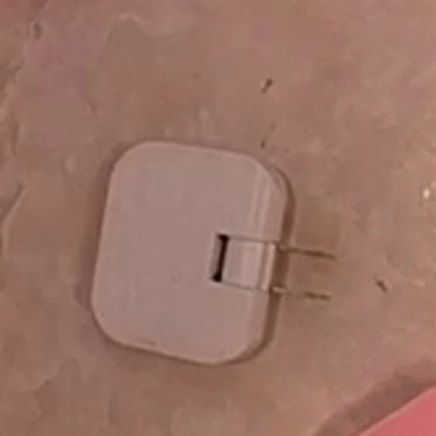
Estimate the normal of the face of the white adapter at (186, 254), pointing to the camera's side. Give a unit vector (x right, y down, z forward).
x=-0.36, y=-0.06, z=-0.93
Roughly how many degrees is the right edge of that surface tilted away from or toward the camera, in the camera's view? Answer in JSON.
{"direction": "toward", "degrees": 23}
